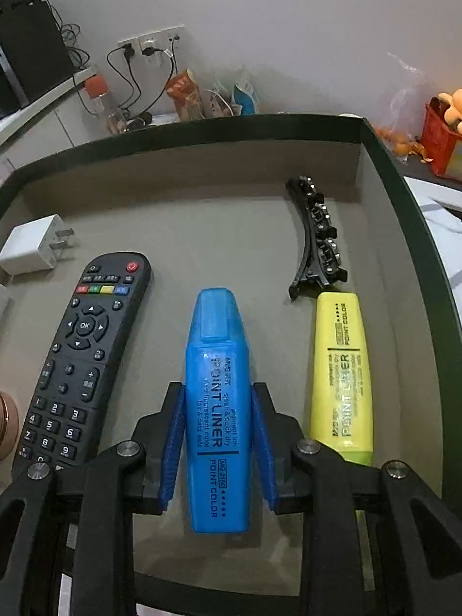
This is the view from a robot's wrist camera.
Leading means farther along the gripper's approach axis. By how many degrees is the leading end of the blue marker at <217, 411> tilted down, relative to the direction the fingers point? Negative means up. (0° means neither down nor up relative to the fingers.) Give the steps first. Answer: Ends: upper <217, 288>; lower <216, 532>
Axis, lower to upper (right, down, forward): x=-0.02, y=-0.89, z=0.46
Fingers: x=-0.05, y=-0.22, z=0.97
Result: -50
